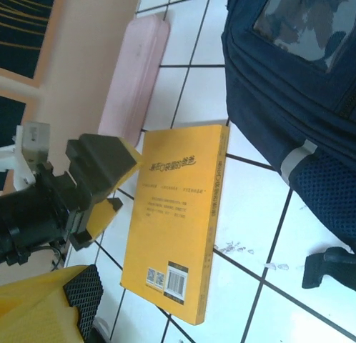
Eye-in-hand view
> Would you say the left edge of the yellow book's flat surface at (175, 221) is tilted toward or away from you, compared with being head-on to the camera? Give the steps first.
Normal (right, down, forward): [-0.75, -0.16, -0.64]
Result: Away
